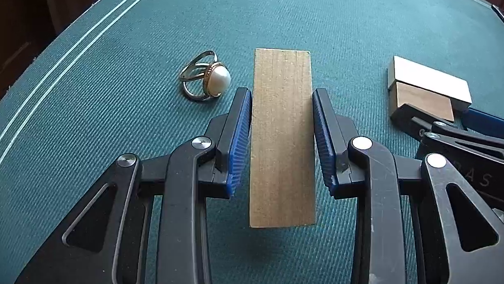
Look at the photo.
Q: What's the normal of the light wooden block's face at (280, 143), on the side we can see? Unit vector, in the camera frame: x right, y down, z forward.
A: [0.03, -0.21, -0.98]
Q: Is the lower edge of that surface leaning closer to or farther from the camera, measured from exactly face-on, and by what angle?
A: closer by 12 degrees
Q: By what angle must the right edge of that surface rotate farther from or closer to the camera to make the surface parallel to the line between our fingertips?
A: turn it closer to the camera by 6 degrees
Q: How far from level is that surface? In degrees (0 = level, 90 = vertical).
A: 14 degrees
